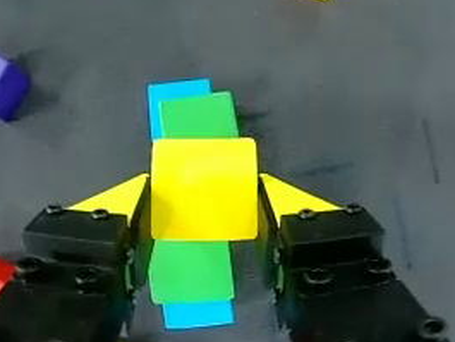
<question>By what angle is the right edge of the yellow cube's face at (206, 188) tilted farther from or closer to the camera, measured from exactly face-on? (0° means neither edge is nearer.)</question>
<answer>farther by 2 degrees</answer>
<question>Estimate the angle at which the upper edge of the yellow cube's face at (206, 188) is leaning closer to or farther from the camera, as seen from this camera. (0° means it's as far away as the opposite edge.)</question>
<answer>farther by 11 degrees</answer>
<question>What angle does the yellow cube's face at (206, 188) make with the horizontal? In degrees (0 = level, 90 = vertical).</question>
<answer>8 degrees</answer>
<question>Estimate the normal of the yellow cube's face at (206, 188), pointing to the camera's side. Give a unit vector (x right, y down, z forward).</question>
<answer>(0.08, -0.24, -0.97)</answer>
